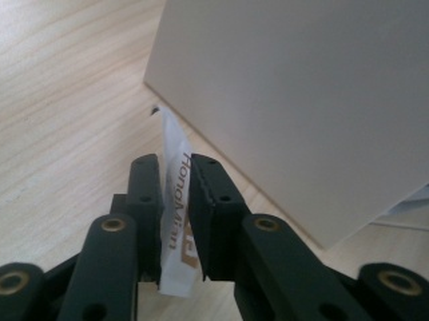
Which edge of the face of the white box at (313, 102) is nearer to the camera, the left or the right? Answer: right
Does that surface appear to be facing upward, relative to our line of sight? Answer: no
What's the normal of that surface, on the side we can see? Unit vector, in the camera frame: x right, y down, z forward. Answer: [-0.58, 0.55, -0.61]
